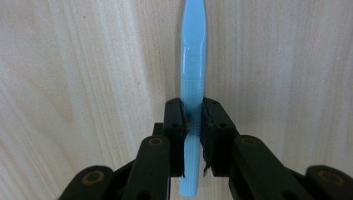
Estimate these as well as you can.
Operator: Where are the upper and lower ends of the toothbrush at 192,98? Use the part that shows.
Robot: 192,0 and 193,196
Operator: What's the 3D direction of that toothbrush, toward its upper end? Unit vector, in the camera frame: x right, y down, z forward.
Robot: (-0.03, -0.95, -0.30)
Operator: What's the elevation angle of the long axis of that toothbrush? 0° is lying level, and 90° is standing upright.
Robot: 5°.
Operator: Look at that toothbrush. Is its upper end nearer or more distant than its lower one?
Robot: Nearer.
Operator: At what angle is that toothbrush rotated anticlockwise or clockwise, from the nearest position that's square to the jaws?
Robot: 2° anticlockwise.
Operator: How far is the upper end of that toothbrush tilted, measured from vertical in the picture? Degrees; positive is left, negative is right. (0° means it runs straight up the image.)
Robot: 0
